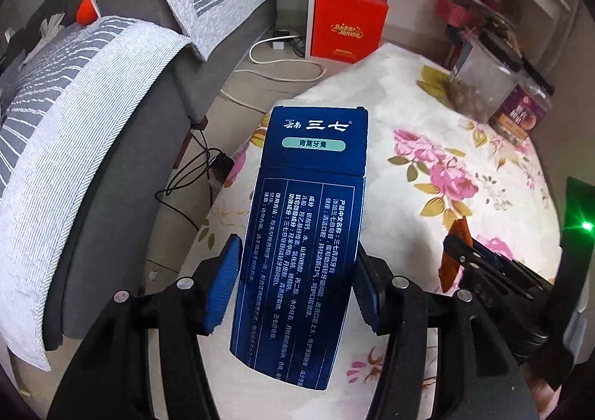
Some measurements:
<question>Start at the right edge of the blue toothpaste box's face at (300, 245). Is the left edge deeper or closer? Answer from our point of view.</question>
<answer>Deeper</answer>
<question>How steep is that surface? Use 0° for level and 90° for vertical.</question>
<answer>22 degrees</answer>
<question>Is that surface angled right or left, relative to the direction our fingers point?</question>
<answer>Left</answer>
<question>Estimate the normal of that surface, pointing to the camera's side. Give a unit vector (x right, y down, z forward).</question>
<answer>[-0.24, -0.14, -0.96]</answer>
